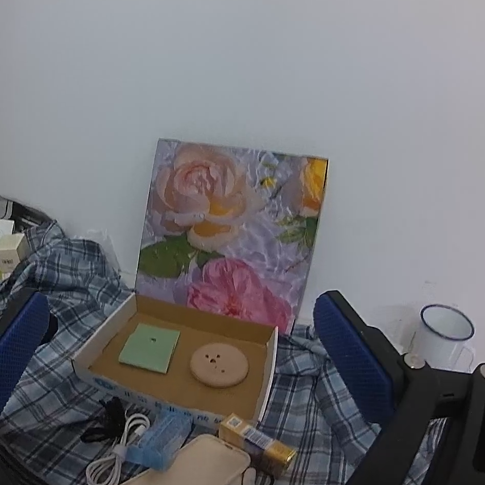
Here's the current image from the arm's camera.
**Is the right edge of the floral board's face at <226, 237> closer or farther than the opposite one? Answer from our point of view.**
Closer

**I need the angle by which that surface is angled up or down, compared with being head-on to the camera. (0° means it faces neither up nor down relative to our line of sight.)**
Down by 5 degrees

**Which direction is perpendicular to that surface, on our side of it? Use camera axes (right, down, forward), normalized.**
x=-0.26, y=0.09, z=-0.96

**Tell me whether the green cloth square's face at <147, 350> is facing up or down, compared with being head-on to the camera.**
Up

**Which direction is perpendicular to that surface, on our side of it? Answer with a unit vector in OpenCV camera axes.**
x=0.18, y=-0.90, z=-0.39

